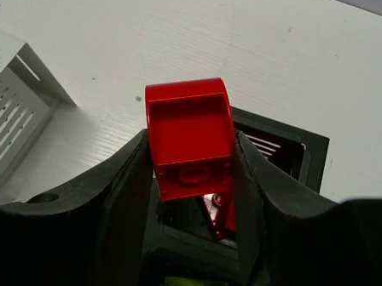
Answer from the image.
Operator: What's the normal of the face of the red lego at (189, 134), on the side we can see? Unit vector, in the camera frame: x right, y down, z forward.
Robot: [0.04, -0.15, -0.99]
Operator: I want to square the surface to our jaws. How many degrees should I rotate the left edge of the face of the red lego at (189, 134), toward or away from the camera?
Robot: Turn it 5 deg away from the camera.
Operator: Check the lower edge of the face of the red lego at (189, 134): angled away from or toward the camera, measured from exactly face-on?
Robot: Toward the camera.
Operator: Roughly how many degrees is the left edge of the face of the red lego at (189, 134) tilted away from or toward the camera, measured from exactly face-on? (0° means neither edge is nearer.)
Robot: 2 deg toward the camera.
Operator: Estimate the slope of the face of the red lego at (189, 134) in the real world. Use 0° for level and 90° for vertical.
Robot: 5 deg.
